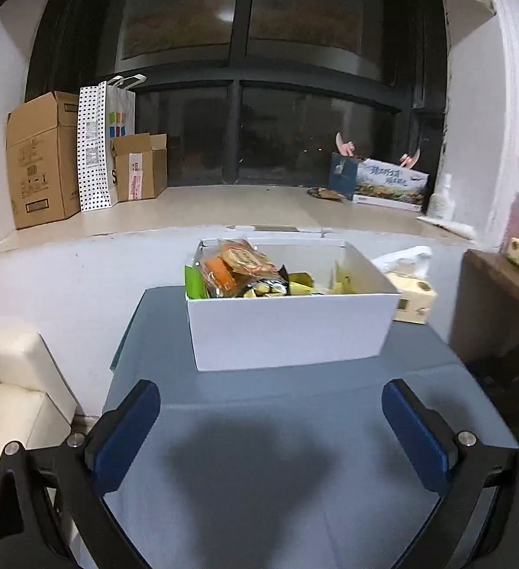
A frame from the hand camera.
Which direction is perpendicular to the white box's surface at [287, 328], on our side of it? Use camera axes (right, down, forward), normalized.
(0.12, 0.50, -0.86)
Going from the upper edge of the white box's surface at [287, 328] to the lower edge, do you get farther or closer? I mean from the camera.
Farther.
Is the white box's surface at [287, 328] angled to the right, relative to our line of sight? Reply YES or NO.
YES
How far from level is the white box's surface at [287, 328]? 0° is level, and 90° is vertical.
90 degrees.
